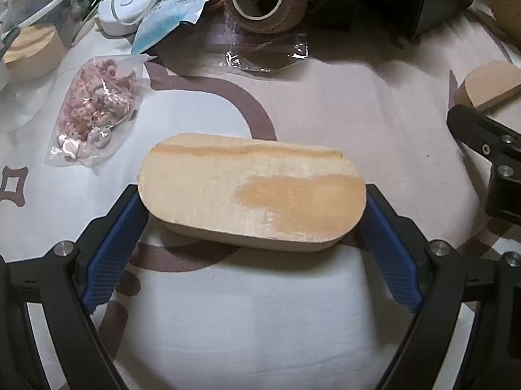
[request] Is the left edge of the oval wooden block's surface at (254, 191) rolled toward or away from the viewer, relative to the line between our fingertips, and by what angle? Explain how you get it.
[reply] Normal (right, down, forward): x=-0.02, y=-0.36, z=-0.93
Line between the fingertips: x=1.00, y=0.00, z=0.05
Result: Away by 4°.
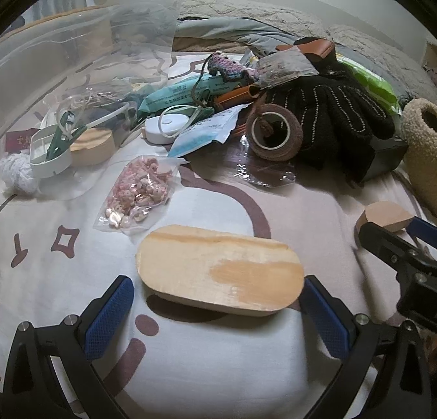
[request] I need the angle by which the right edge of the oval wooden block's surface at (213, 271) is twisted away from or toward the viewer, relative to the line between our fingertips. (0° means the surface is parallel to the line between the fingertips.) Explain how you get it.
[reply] Normal (right, down, forward): x=-0.04, y=-0.57, z=-0.82
Line between the fingertips: x=1.00, y=0.01, z=0.03
Result: Toward by 4°.
